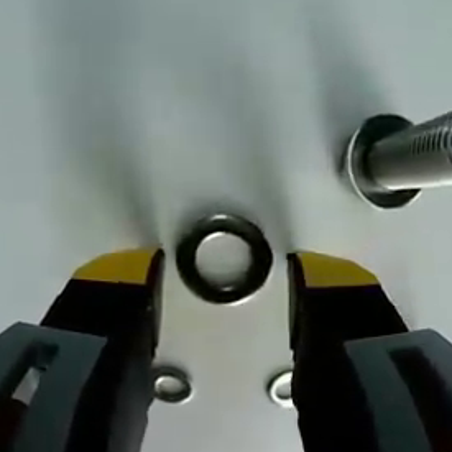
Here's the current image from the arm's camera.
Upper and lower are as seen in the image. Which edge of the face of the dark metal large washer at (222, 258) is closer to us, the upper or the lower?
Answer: Upper
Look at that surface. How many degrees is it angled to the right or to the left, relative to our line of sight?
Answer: Right by 1°
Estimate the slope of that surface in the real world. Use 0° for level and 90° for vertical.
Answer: 1°
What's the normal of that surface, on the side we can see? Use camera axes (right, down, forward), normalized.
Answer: (0.02, 0.10, -1.00)
